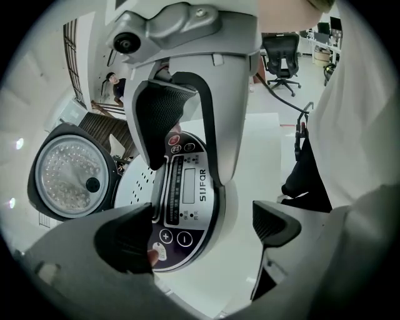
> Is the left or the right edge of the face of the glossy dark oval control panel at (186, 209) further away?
Left
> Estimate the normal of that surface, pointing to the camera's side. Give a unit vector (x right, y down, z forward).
[-0.18, -0.46, -0.87]
